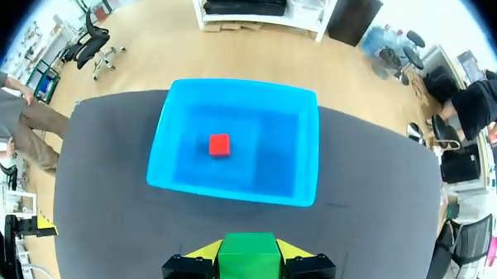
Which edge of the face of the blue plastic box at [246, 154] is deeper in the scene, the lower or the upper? Upper
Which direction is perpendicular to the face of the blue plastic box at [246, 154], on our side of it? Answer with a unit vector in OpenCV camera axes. [0.00, -0.32, -0.95]
